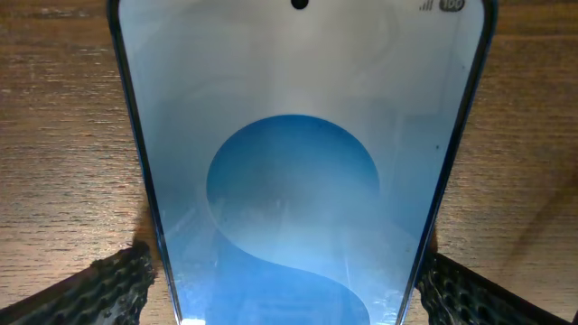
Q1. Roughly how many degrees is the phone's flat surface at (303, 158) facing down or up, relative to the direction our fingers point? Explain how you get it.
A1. Normal (right, down, forward): [-0.01, 0.44, -0.90]
Fingers: [0.01, -0.44, 0.90]
Result: 0 degrees

